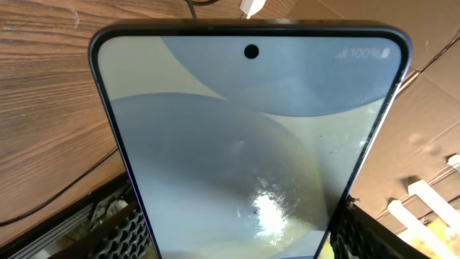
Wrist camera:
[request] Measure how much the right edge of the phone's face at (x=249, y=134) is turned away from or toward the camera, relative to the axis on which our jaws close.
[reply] Away from the camera by 1°.
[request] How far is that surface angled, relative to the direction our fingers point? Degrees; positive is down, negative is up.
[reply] 7
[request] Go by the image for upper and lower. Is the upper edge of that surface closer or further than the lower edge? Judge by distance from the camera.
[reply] Closer.
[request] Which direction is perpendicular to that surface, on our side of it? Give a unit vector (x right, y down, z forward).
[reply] x=0.02, y=0.55, z=-0.84
